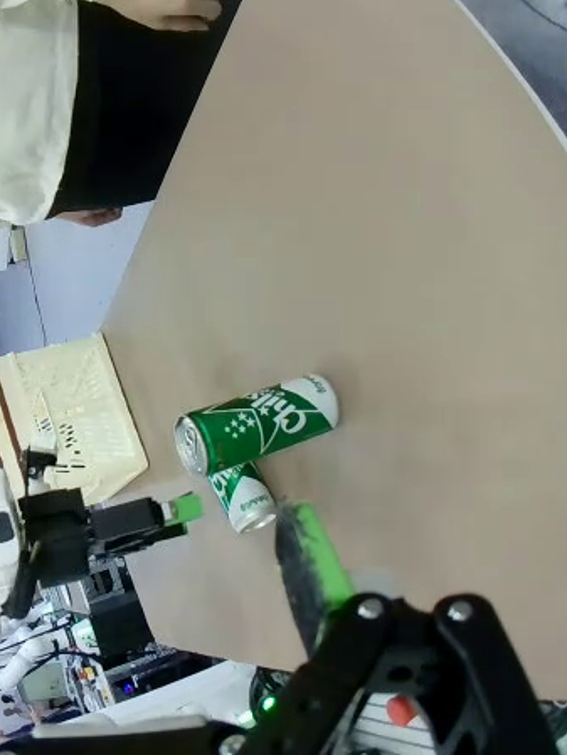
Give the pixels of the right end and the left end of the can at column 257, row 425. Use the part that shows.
column 336, row 397 and column 178, row 452

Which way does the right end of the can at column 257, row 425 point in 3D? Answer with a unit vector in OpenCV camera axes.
(0.79, -0.25, 0.56)

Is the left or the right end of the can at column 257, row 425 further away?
right

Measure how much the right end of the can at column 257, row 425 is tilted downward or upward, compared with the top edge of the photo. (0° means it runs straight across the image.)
up by 19 degrees

